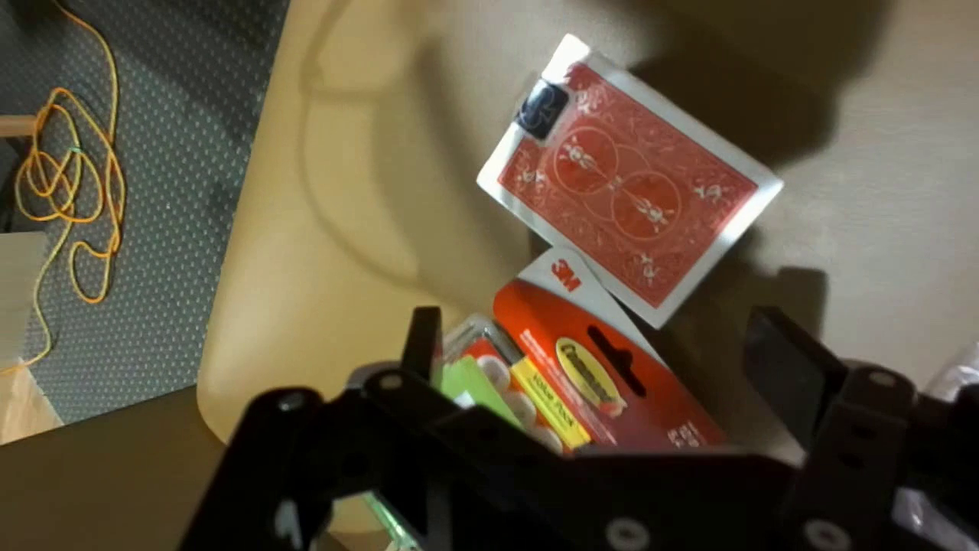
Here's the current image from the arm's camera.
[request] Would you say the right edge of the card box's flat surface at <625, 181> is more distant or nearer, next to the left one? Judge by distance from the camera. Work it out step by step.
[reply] Normal (right, down, forward): (-0.44, 0.14, -0.89)
Result: nearer
